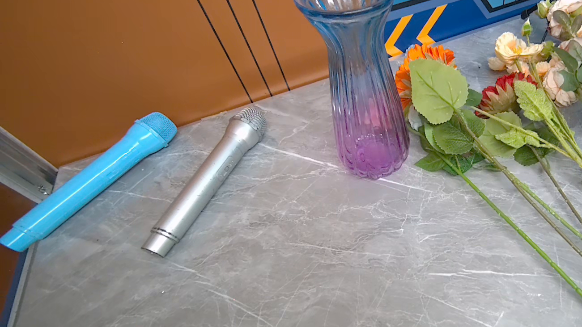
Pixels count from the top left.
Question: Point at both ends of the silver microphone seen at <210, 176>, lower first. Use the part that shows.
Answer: <153, 253> and <259, 109>

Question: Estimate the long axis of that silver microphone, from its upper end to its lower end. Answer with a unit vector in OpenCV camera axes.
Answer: x=-0.46, y=0.77, z=-0.44

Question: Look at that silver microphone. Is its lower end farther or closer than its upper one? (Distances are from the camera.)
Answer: closer

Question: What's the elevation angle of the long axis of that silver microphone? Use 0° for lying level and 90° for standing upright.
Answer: 4°

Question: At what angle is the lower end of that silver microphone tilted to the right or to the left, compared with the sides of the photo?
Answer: left by 37°

